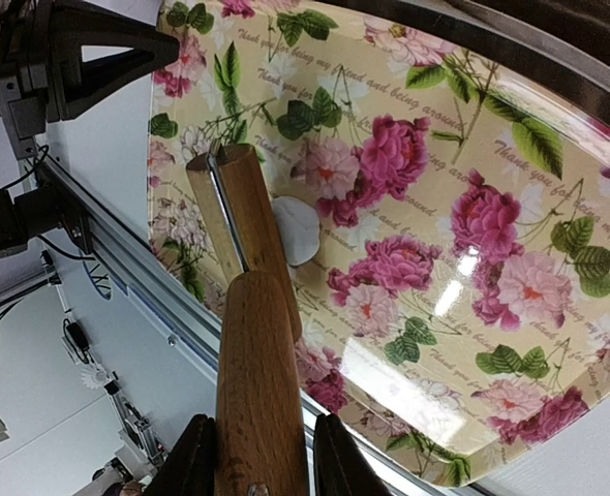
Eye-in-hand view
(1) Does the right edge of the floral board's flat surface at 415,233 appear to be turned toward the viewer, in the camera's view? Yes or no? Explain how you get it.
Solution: Normal (right, down, forward): [-0.57, 0.38, -0.72]
Result: yes
